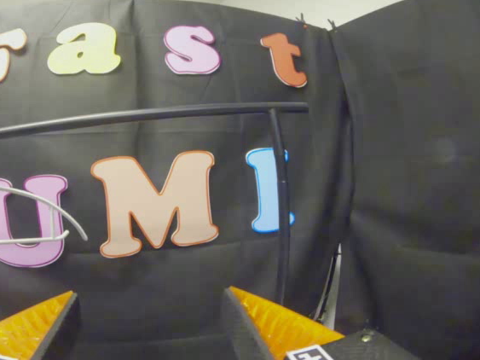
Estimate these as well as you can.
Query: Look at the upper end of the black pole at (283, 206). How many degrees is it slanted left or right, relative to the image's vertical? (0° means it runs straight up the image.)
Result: 2 degrees left
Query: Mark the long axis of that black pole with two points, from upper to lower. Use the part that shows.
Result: (272, 107) and (279, 304)
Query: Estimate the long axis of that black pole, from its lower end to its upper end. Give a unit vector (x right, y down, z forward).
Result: [-0.08, -1.00, -0.03]
